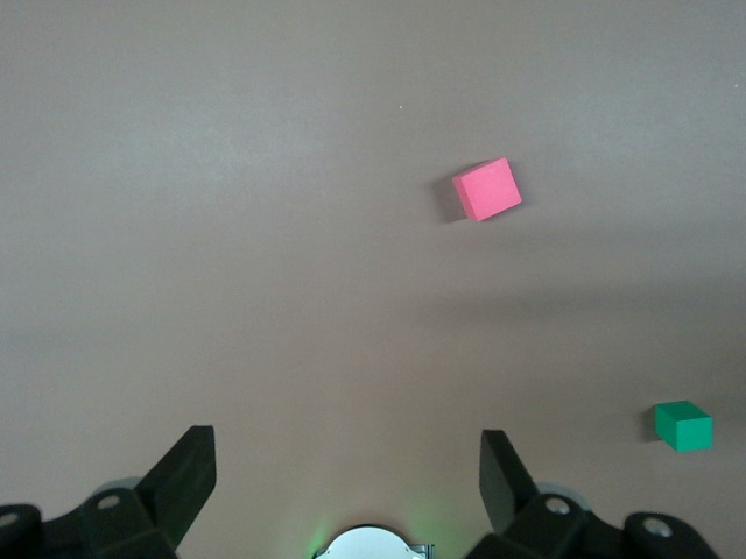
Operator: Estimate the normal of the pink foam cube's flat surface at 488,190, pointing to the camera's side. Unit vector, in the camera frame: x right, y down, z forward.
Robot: (-0.03, 0.20, -0.98)
